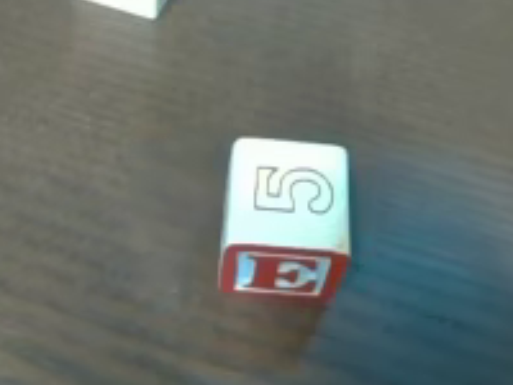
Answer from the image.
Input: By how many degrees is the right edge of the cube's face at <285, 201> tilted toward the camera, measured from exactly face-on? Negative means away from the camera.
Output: -7
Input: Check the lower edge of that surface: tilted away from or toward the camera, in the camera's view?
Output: toward the camera
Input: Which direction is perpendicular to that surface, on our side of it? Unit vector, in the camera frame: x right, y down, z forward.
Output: (0.08, -0.50, -0.86)
